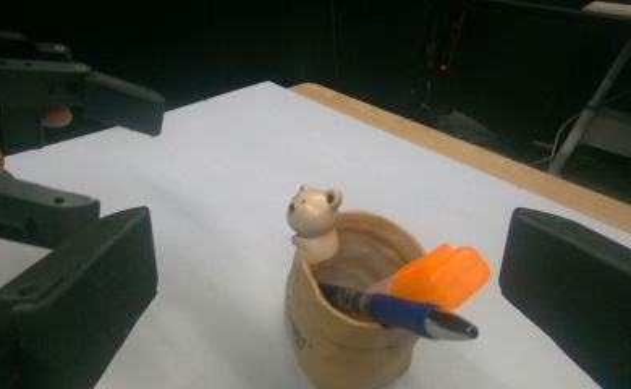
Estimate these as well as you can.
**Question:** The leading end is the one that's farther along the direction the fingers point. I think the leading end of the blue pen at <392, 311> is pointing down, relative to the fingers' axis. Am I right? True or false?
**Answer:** True.

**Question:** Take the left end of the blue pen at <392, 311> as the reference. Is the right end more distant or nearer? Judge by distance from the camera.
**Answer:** Nearer.

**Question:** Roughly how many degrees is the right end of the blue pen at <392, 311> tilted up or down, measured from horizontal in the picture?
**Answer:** Down by 16°.

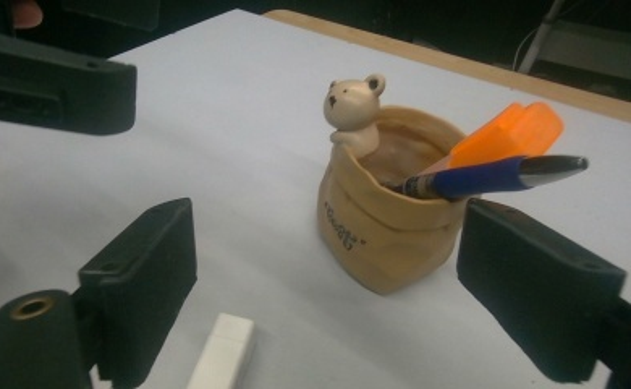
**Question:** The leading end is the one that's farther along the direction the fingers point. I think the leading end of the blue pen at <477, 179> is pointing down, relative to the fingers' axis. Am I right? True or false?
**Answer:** True.

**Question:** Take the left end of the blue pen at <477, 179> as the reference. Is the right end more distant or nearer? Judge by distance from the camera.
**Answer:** Nearer.

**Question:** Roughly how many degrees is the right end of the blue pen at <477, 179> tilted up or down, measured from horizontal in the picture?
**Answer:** Up by 8°.

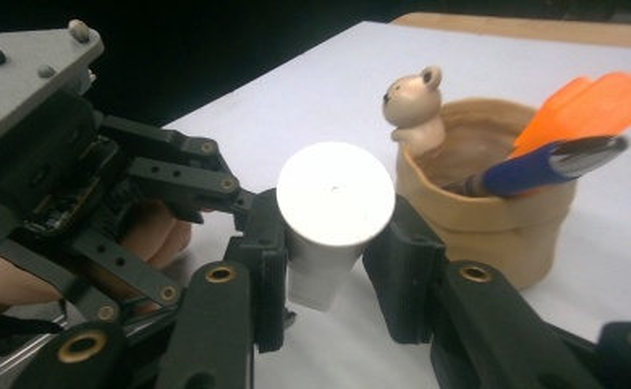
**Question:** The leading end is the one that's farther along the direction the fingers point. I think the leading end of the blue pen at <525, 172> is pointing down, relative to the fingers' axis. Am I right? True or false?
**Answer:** True.

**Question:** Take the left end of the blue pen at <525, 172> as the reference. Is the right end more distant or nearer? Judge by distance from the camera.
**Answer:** Nearer.

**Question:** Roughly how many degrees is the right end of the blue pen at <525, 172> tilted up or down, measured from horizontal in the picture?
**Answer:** Up by 16°.

